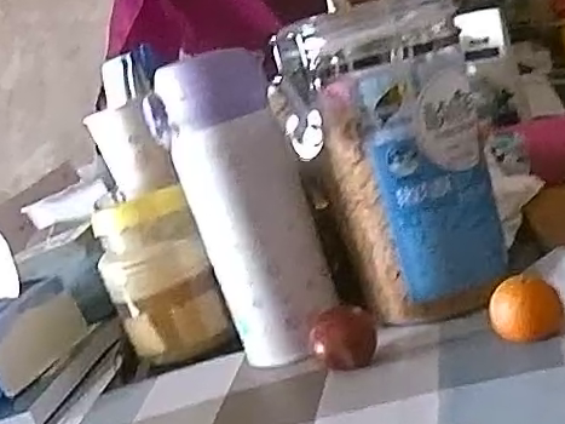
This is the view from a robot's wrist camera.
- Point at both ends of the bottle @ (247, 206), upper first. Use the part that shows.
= (197, 54) and (299, 360)
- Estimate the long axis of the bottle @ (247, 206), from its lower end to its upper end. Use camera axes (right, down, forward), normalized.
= x=-0.31, y=-0.94, z=-0.16
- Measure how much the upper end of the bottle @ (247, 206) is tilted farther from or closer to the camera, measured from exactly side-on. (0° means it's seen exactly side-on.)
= 8 degrees closer.
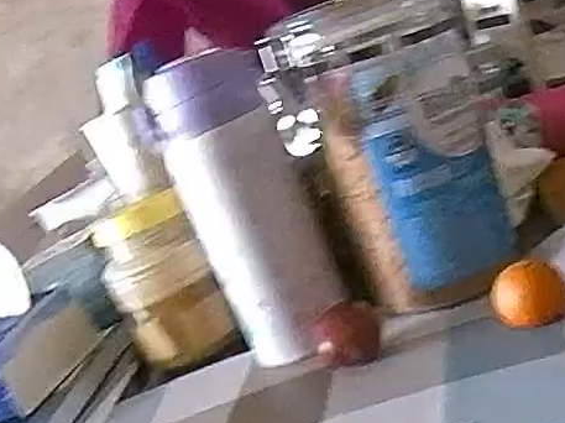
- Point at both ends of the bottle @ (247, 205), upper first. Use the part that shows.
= (190, 55) and (308, 356)
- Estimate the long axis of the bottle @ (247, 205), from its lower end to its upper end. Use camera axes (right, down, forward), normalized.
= x=-0.36, y=-0.91, z=-0.19
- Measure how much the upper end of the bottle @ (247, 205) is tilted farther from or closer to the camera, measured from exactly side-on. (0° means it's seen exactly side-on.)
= 10 degrees closer.
